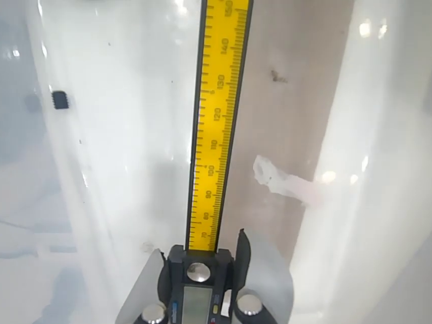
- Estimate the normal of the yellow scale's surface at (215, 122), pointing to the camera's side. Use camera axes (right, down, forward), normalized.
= [0.07, 0.17, -0.98]
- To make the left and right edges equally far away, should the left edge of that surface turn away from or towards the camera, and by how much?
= Turn it 4 deg away from the camera
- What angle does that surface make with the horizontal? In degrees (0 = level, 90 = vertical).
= 0 deg
